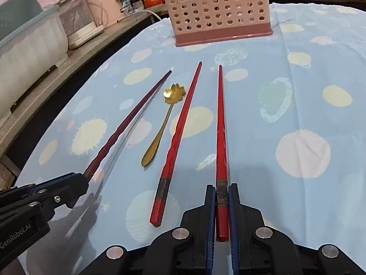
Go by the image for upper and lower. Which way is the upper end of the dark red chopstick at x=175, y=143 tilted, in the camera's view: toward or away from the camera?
away
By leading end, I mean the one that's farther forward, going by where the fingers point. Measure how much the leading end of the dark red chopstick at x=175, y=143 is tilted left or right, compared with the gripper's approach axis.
right by 4 degrees
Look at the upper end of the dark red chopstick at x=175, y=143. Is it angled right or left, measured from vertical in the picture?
right
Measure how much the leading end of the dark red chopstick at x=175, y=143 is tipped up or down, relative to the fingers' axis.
up by 32 degrees
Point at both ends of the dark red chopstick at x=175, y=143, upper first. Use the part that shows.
x=200, y=61 and x=154, y=226
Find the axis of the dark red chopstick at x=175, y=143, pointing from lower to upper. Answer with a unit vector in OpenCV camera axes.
[0.19, -0.73, 0.66]
